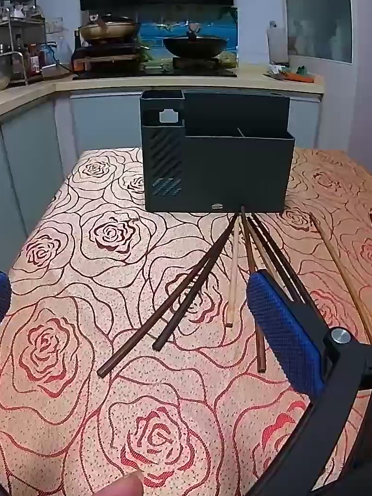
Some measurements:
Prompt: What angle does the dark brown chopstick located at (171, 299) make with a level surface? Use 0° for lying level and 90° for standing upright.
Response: 1°

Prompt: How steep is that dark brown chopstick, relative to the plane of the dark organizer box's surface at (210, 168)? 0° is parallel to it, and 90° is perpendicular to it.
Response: 59°

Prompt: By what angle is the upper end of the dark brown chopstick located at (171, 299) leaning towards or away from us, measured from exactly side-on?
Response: Away by 39°

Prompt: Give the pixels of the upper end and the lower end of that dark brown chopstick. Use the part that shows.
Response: (238, 216) and (97, 375)

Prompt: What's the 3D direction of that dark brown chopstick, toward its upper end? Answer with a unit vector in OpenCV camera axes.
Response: x=0.50, y=-0.53, z=0.68

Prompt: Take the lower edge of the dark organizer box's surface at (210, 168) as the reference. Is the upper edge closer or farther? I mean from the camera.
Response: Closer

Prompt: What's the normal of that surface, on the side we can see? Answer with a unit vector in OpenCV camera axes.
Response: x=0.01, y=0.64, z=-0.77

